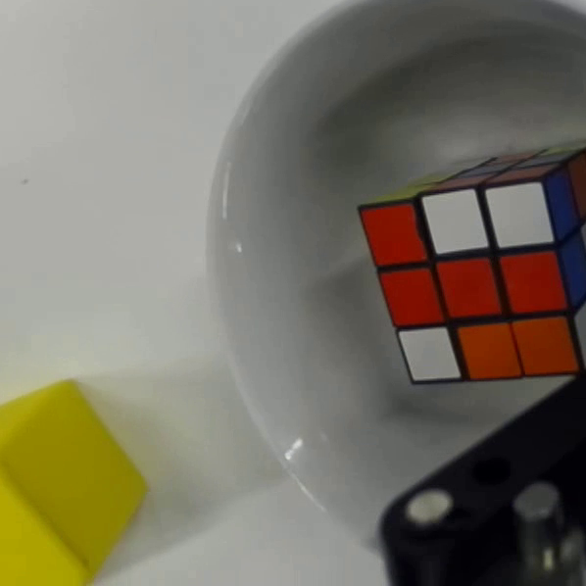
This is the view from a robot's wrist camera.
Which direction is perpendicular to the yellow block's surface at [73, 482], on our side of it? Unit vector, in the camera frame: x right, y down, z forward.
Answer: x=0.88, y=-0.40, z=-0.28
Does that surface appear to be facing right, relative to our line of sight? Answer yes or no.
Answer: Yes
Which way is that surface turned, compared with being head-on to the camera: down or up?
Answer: Up
